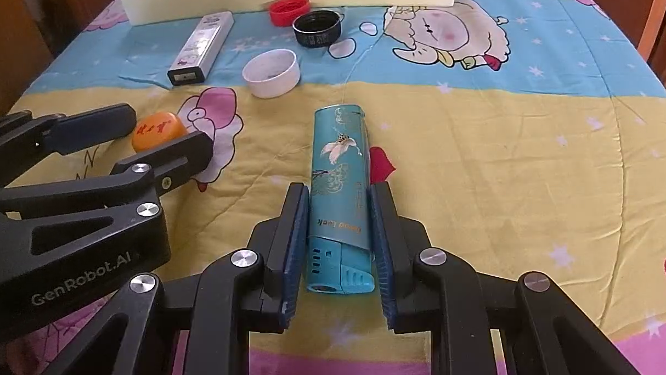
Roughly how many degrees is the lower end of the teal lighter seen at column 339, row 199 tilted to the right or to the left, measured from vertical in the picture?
1 deg left
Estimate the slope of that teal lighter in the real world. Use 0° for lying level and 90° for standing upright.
3 deg
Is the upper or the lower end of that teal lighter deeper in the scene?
upper
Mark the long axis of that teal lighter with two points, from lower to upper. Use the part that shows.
column 338, row 294 and column 340, row 104
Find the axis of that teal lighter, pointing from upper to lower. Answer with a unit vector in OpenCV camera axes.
[-0.02, 0.81, -0.59]
